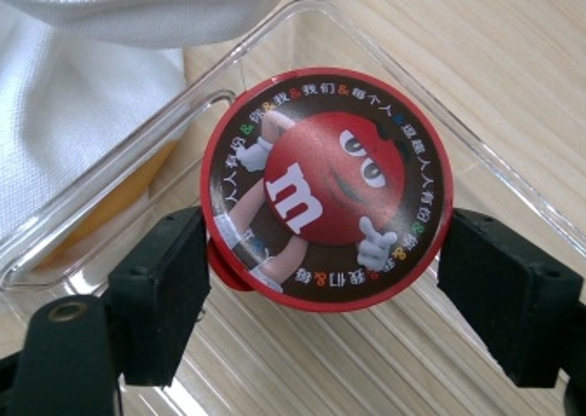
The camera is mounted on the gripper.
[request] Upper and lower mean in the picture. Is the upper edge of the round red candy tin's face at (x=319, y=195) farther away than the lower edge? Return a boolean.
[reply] true
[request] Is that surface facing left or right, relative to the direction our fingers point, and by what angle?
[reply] 1° left
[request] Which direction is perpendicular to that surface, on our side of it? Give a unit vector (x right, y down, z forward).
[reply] x=-0.01, y=-0.13, z=-0.99
